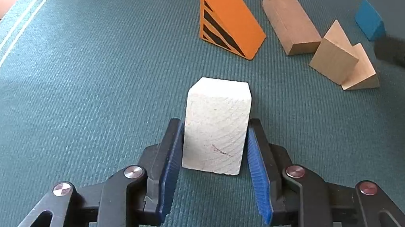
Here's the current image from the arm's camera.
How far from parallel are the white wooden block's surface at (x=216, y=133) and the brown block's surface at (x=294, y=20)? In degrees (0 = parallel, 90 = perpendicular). 46°
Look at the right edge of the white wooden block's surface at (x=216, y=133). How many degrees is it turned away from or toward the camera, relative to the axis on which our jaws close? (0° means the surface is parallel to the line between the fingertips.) toward by 5°
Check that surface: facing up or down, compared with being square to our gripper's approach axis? up
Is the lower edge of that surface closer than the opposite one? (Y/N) N
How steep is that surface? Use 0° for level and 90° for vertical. 48°
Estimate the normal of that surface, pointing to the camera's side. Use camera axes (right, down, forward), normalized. x=-0.14, y=0.33, z=-0.94
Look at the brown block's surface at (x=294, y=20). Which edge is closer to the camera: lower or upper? lower
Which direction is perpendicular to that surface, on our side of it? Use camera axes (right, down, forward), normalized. x=-0.01, y=-0.44, z=-0.90
